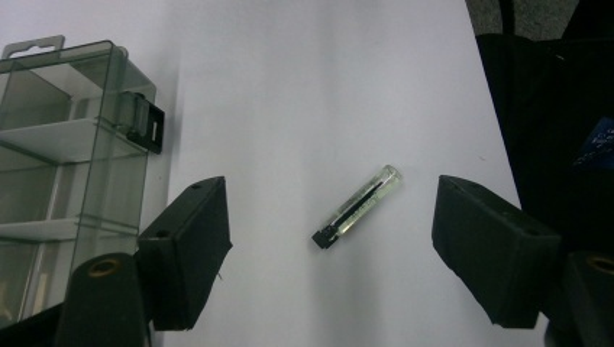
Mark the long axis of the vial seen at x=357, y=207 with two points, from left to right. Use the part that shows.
x=318, y=245 and x=396, y=169
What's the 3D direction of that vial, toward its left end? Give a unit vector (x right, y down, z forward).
(-0.73, 0.67, -0.15)
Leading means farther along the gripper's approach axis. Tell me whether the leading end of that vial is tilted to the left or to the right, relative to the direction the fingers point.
To the right.
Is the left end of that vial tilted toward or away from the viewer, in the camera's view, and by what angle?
Toward the viewer by 11 deg.
